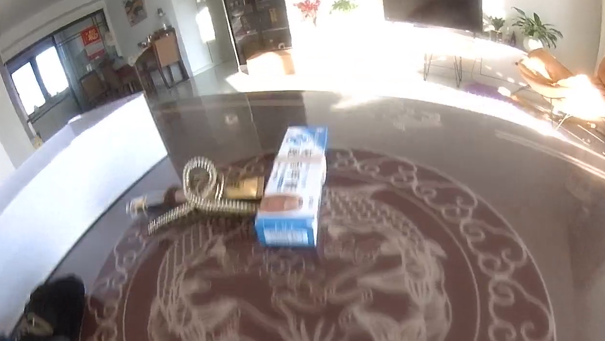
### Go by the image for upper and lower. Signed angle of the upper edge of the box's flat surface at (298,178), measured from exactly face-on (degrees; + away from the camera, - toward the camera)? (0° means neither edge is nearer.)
55

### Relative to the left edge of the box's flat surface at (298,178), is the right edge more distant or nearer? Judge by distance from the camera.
Nearer.

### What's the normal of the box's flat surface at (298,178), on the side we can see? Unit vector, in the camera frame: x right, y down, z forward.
[-0.08, -0.83, -0.55]

